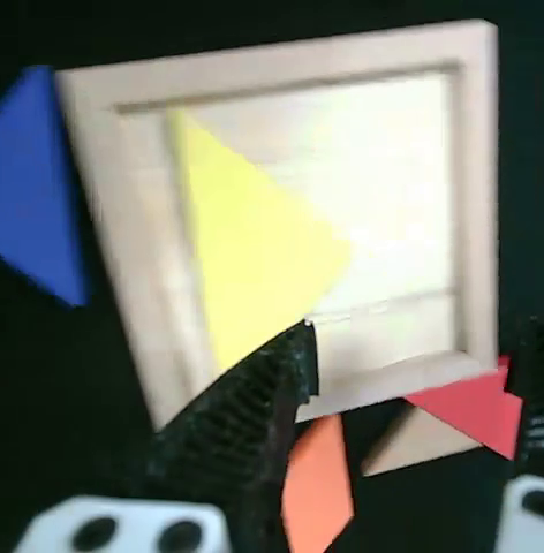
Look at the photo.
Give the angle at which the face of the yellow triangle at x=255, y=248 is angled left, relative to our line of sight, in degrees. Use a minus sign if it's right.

-6

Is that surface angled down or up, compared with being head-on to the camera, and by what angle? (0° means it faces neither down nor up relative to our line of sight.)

15 deg down.

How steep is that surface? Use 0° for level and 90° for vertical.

1 deg.

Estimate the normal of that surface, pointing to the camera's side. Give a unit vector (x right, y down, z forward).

x=0.12, y=0.30, z=-0.95

